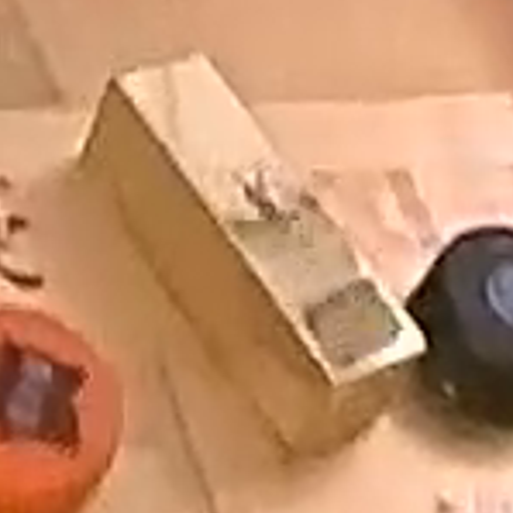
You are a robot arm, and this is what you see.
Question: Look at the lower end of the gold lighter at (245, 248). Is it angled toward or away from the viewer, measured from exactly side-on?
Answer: toward

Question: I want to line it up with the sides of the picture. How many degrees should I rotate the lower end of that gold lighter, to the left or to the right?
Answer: turn it 34° left

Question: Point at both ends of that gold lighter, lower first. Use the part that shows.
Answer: (364, 426) and (123, 72)

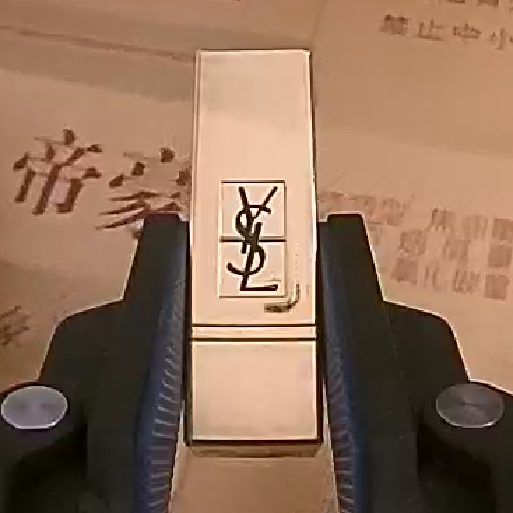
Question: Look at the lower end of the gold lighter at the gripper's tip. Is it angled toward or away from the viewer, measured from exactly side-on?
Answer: toward

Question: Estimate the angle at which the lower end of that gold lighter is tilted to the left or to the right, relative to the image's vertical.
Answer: 2° left

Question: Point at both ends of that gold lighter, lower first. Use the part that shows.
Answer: (247, 453) and (259, 50)

